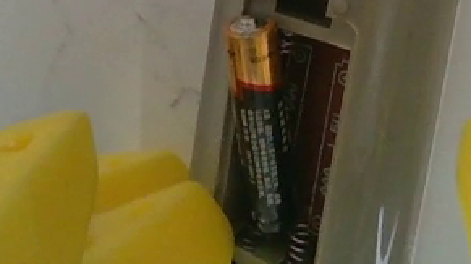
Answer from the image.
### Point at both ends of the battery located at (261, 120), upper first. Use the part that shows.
(246, 16) and (277, 235)

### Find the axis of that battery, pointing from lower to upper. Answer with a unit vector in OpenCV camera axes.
[-0.15, -0.89, -0.43]

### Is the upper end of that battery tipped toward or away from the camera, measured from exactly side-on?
Toward the camera.

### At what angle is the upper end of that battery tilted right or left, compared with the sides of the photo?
Left by 8°.

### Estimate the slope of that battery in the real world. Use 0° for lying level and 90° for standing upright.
11°.

